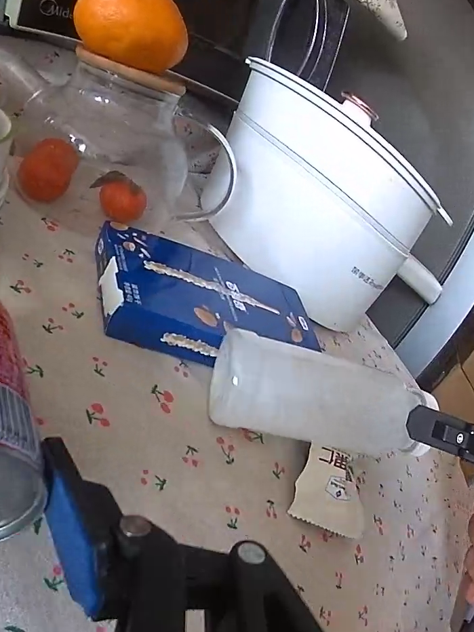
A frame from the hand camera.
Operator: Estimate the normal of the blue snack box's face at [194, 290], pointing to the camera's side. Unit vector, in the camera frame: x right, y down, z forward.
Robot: [0.57, -0.68, -0.46]
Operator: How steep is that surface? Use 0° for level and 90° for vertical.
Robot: 3°
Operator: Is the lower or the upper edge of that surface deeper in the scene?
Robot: the upper edge
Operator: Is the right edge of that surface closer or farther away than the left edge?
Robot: farther away
